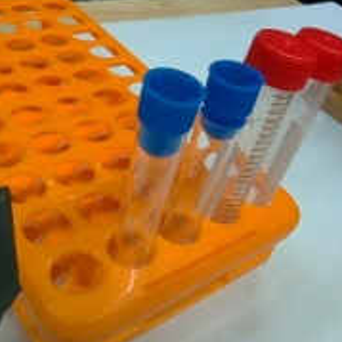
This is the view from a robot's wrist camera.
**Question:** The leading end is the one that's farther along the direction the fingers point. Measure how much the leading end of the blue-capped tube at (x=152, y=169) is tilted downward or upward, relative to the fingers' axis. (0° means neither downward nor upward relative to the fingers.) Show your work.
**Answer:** Ends: lower (x=127, y=267); upper (x=177, y=70)
Axis, upper to lower (right, down, forward): x=-0.20, y=0.67, z=0.72
Fingers: x=-0.03, y=-0.25, z=0.97
Result: Down by 57 deg.

